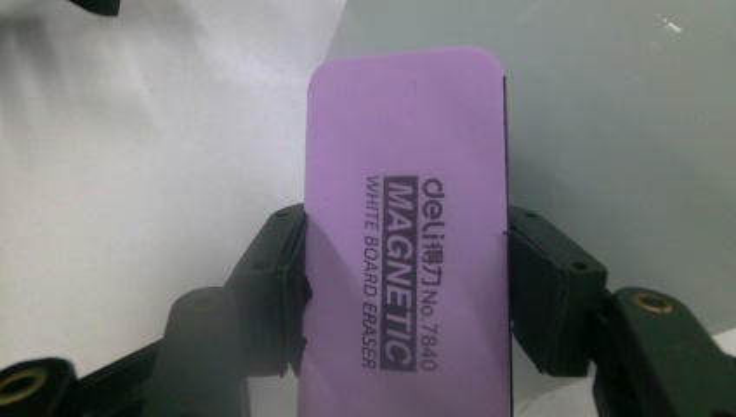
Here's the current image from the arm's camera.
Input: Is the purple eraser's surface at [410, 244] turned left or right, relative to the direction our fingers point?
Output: Left.
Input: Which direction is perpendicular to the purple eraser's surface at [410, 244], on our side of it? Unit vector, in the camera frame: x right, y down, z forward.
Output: x=-0.18, y=-0.15, z=-0.97
